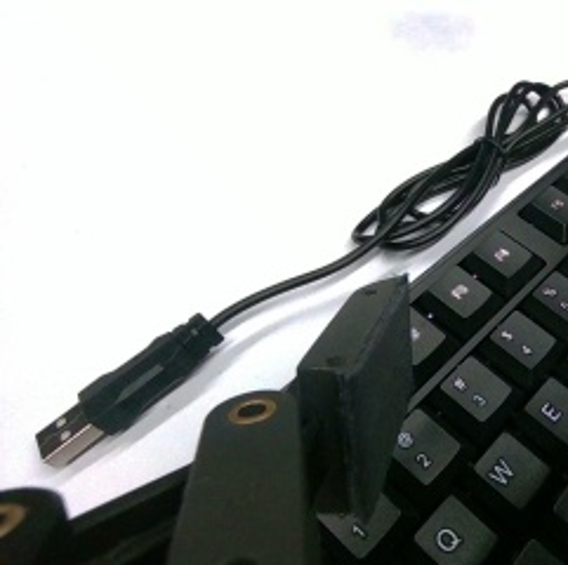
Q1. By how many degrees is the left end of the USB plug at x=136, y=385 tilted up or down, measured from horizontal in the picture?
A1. Down by 38 degrees

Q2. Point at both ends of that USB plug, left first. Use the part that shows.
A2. x=43, y=457 and x=212, y=325

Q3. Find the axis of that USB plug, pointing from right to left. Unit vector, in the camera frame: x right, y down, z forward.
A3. (-0.75, 0.64, -0.16)

